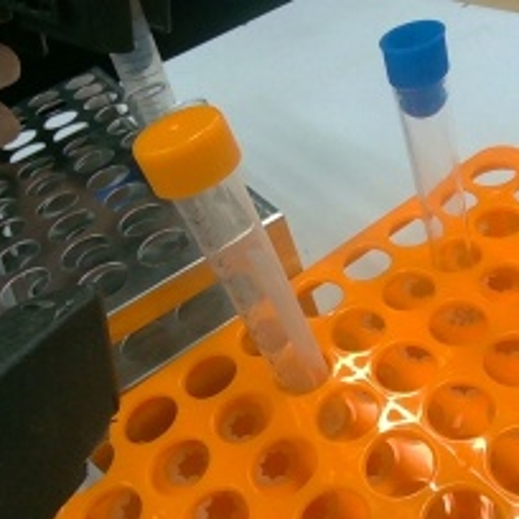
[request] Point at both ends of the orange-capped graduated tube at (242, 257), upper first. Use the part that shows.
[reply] (170, 113) and (309, 390)
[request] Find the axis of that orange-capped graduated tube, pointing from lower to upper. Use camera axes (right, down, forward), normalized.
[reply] x=-0.34, y=-0.72, z=-0.60
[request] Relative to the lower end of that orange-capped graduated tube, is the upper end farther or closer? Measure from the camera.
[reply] Closer.
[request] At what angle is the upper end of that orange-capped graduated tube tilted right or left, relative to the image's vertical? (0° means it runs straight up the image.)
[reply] 27 degrees left.
